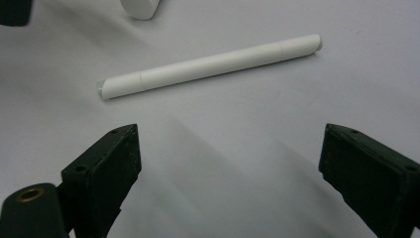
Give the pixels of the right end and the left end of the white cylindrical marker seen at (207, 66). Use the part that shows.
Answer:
(321, 42) and (97, 90)
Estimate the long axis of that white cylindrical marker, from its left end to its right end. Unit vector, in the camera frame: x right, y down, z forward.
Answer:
x=0.97, y=-0.22, z=0.05
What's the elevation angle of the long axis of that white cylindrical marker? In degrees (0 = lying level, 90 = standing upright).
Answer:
1 degree.
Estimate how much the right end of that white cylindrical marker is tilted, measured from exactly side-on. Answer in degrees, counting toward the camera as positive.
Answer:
-7
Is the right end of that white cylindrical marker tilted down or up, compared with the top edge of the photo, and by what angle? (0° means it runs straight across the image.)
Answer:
12 degrees up.
